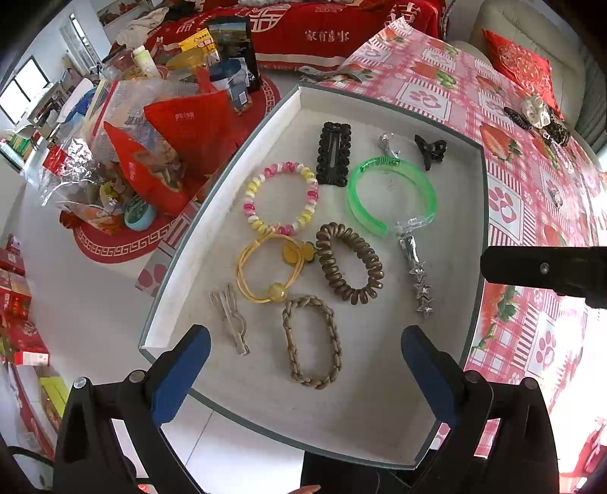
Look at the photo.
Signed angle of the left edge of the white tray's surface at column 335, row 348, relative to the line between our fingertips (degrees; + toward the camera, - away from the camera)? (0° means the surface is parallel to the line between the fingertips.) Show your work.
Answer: Normal (right, down, forward): (-0.06, -0.34, -0.94)
Line between the fingertips: (1.00, 0.01, 0.00)
Result: -3
